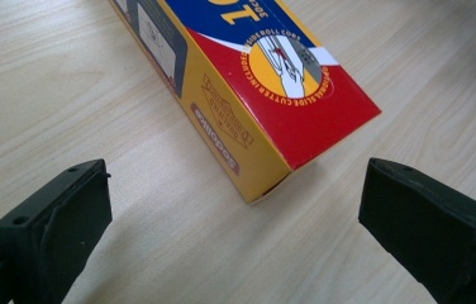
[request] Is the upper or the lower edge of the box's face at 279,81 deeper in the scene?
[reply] The upper edge.
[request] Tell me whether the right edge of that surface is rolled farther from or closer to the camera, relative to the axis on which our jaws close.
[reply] Farther from the camera.
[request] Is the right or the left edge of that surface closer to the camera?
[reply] The left edge.
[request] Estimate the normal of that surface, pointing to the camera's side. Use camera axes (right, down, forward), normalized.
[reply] [0.29, -0.37, -0.88]
